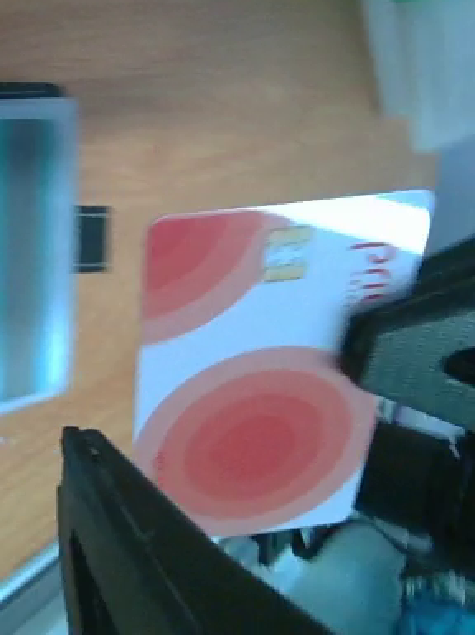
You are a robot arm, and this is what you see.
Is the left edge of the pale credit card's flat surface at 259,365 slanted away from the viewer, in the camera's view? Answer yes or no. no
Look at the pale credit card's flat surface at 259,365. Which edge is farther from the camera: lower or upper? the lower edge
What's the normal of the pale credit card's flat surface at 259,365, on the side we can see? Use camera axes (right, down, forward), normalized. (0.47, 0.47, -0.74)
